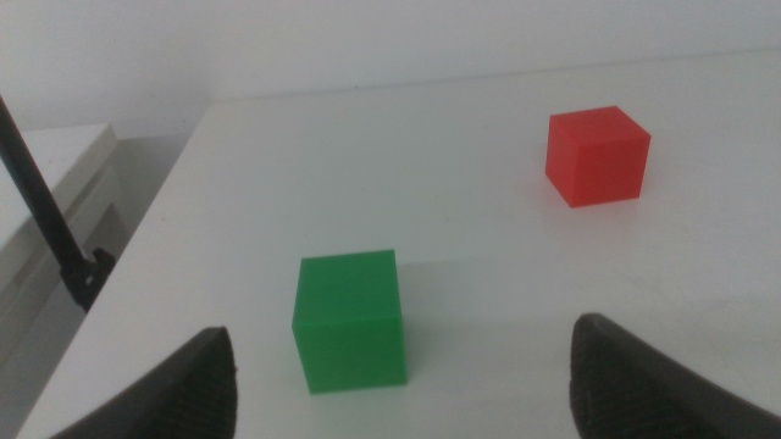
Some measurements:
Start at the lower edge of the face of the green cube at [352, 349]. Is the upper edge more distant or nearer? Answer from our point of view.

nearer

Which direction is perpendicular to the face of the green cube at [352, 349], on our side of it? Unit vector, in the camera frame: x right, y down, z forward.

x=0.05, y=0.59, z=-0.81

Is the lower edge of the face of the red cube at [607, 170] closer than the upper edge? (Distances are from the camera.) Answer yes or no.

no

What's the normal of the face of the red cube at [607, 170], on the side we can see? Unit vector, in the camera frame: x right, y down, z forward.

x=0.05, y=0.58, z=-0.81

